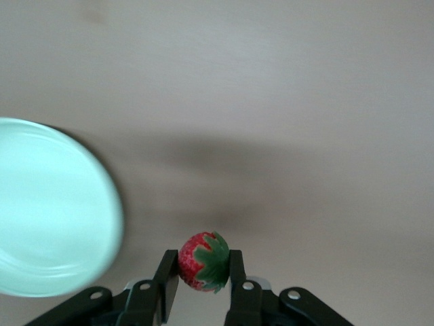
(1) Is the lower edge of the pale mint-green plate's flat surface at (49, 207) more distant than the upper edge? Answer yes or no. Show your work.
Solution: Normal (right, down, forward): [-0.03, 0.20, -0.98]
Result: yes
